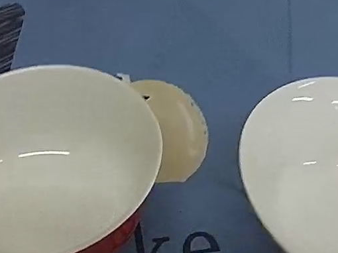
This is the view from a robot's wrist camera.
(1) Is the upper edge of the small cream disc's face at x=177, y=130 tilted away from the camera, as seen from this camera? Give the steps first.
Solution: Normal (right, down, forward): x=0.00, y=-0.70, z=-0.72
Result: Yes.
